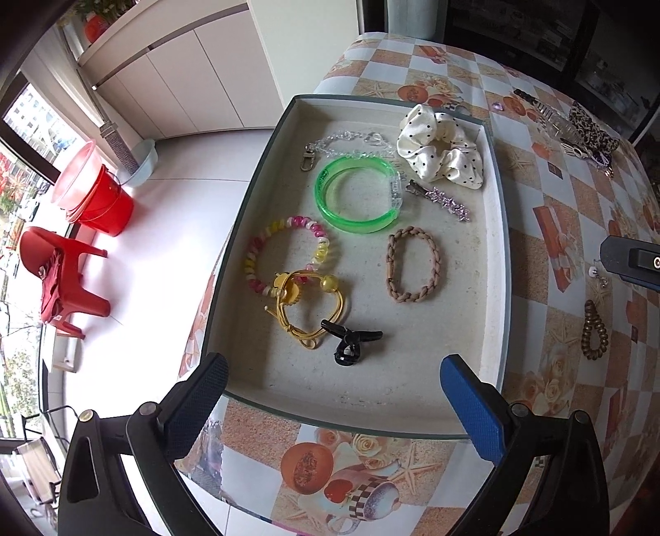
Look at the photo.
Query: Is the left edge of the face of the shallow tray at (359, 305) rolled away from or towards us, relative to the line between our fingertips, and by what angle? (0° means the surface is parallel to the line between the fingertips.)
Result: 6° away.
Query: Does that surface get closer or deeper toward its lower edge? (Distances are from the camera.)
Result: Closer.
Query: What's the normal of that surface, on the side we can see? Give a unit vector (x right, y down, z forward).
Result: x=-0.09, y=-0.29, z=-0.95
